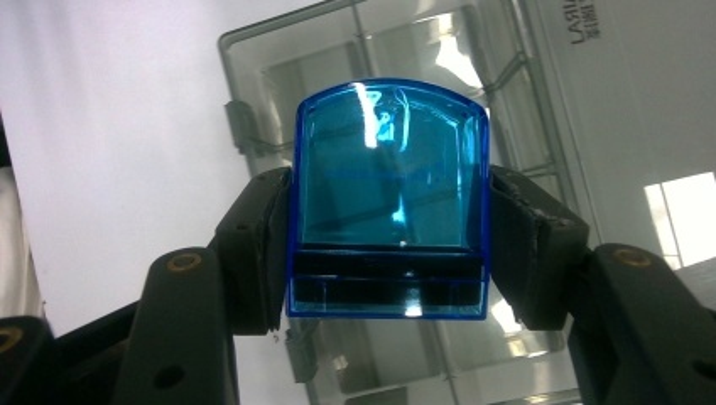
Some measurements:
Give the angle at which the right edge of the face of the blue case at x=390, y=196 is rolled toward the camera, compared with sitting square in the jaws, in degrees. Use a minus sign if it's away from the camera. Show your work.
Normal (right, down, forward): [-0.05, -0.06, -1.00]
Line between the fingertips: [1.00, 0.01, 0.01]
Result: 3
